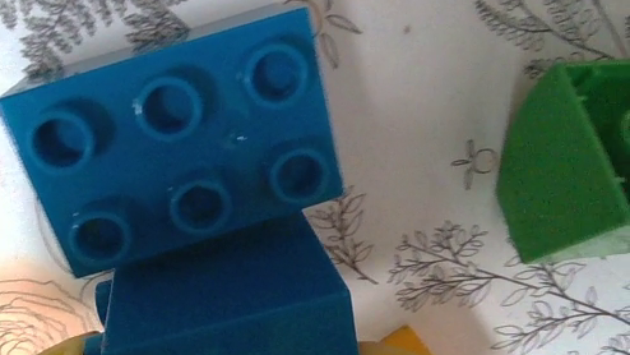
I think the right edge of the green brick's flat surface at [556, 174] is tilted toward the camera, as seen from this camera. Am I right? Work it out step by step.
Normal (right, down, forward): [-0.95, 0.08, -0.29]
Result: Yes
